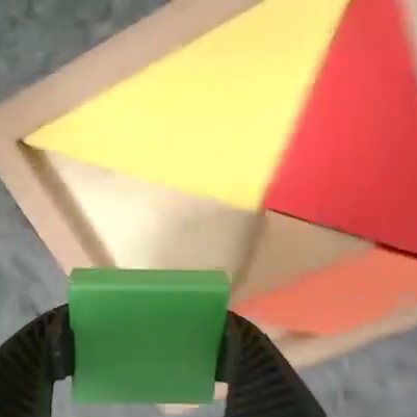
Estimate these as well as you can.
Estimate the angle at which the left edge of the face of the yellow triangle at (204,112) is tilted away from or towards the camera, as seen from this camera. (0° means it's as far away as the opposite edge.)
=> 4 degrees towards.
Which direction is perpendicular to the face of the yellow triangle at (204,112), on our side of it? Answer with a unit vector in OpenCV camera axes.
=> x=0.07, y=0.30, z=-0.95
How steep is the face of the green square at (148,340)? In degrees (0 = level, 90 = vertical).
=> 4 degrees.
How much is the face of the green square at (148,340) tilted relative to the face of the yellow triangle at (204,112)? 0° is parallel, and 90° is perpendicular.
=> 3 degrees.
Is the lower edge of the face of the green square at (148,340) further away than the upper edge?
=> Yes.
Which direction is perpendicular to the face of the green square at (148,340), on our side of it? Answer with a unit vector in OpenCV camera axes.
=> x=0.11, y=0.34, z=-0.93
